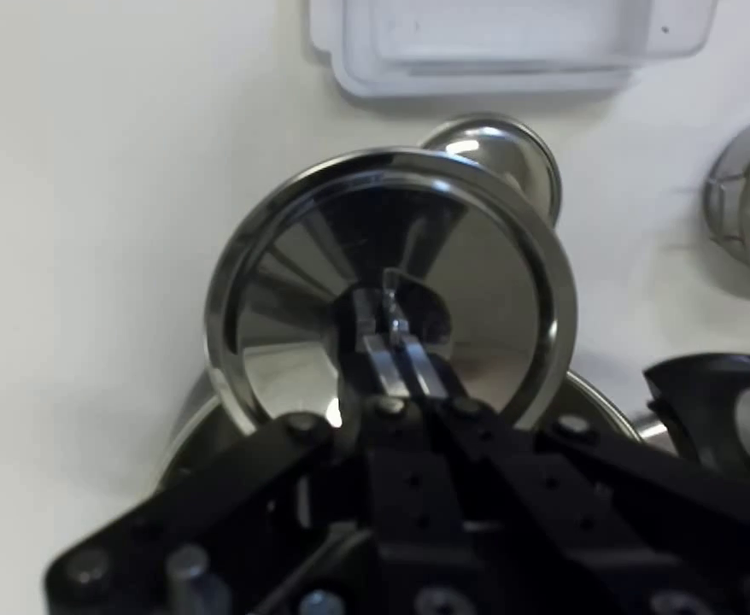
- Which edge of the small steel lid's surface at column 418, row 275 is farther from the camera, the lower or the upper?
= the lower edge
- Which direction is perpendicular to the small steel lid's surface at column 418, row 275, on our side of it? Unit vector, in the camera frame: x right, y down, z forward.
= [-0.02, 0.24, -0.97]
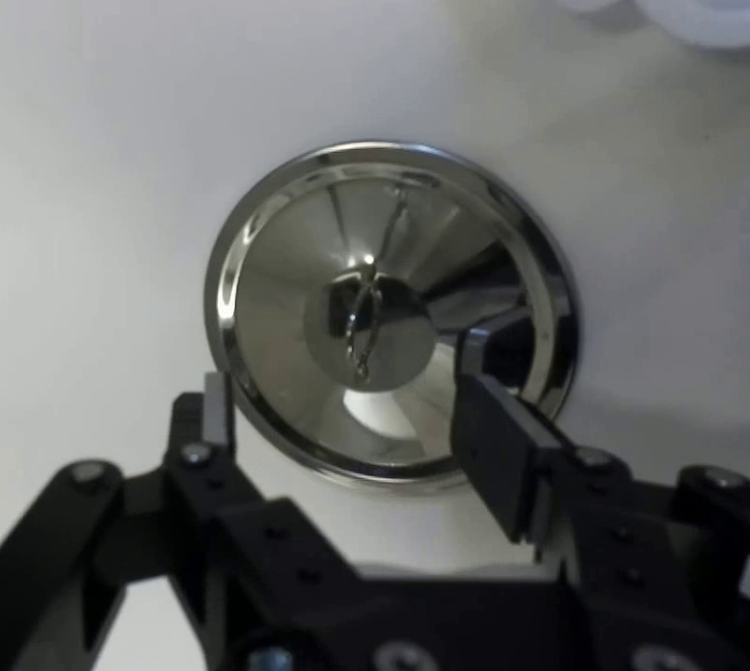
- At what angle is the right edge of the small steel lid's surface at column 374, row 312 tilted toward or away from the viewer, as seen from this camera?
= toward the viewer by 18°
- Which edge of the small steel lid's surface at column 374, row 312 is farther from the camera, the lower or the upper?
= the lower edge
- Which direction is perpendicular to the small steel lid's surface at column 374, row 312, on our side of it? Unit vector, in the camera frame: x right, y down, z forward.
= [-0.30, 0.28, -0.91]
